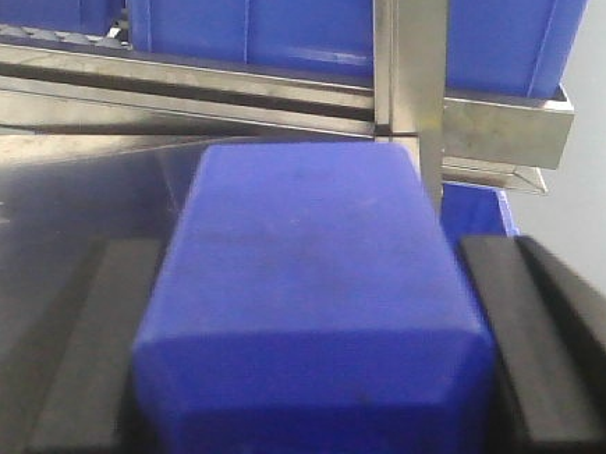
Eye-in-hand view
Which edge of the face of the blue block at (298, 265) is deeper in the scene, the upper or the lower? The upper edge
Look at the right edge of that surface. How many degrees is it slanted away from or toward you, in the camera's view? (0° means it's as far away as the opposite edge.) Toward me by 4 degrees
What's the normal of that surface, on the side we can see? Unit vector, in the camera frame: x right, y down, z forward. (-0.04, -0.85, -0.52)
